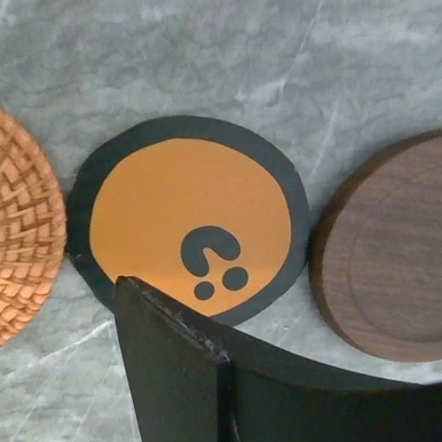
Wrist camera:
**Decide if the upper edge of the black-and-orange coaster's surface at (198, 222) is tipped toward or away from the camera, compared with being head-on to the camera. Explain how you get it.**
Normal (right, down, forward): x=0.41, y=0.25, z=-0.88
Result: toward the camera

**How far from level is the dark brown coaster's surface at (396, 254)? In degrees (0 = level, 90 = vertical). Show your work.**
Normal (right, down, forward): x=0.42, y=0.27, z=-0.86
Up: x=0.41, y=0.26, z=-0.88
Result: 1 deg

